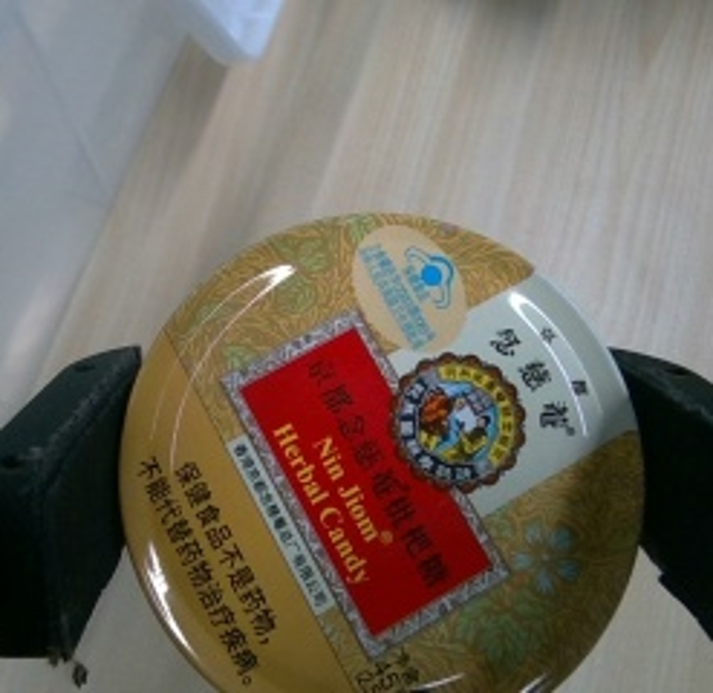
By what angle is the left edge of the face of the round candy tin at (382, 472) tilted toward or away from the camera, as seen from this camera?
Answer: 6 degrees toward
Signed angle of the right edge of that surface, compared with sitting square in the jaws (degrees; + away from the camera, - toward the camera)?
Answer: 0
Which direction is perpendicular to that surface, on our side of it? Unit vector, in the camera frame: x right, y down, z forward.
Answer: x=0.06, y=-0.13, z=-0.99
